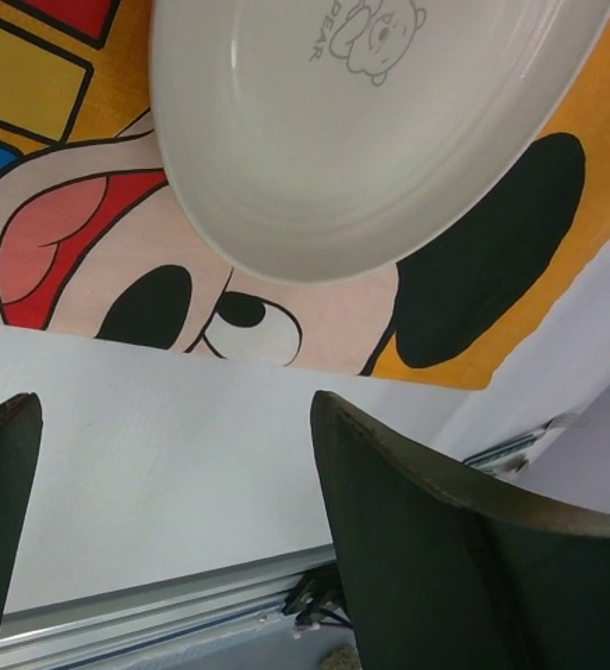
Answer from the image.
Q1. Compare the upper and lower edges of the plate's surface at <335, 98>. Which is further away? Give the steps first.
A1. Normal (right, down, forward): x=0.58, y=0.59, z=-0.56
Result: The lower edge.

